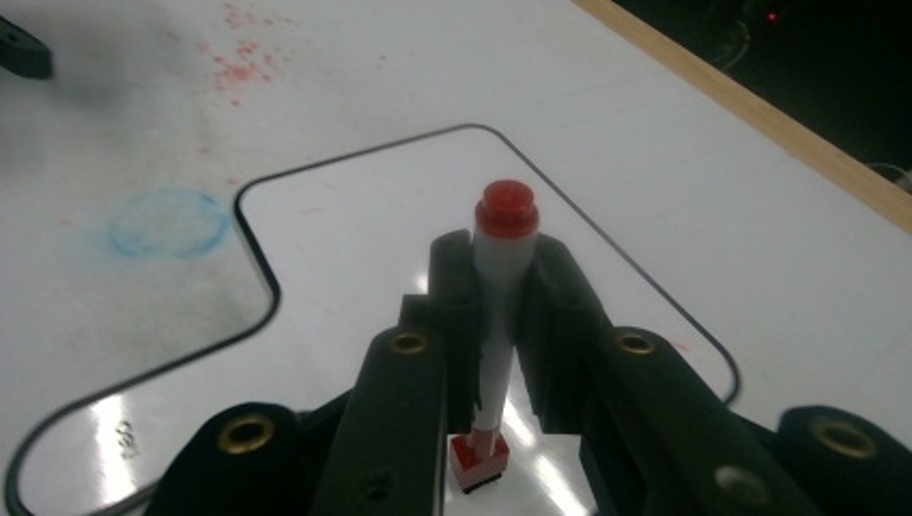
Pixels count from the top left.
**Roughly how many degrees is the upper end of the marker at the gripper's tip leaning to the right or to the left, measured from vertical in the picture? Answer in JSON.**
{"direction": "right", "degrees": 6}

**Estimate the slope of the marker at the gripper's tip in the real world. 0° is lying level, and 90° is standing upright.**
73°

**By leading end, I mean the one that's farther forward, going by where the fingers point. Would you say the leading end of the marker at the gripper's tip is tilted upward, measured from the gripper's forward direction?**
no

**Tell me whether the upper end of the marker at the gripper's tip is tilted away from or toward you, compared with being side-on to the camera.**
toward

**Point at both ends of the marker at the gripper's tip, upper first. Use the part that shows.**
(513, 181) and (480, 493)

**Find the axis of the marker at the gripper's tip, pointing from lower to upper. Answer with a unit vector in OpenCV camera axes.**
(0.03, -0.82, -0.56)

